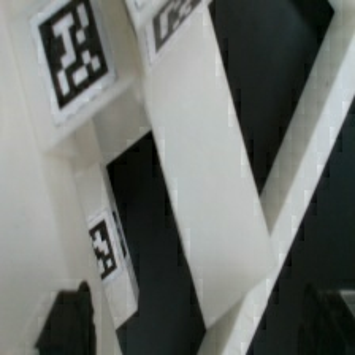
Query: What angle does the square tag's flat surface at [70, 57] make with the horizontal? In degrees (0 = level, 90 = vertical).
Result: 15 degrees
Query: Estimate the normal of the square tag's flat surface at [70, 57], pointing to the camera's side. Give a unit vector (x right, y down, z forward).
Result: [0.02, 0.11, -0.99]
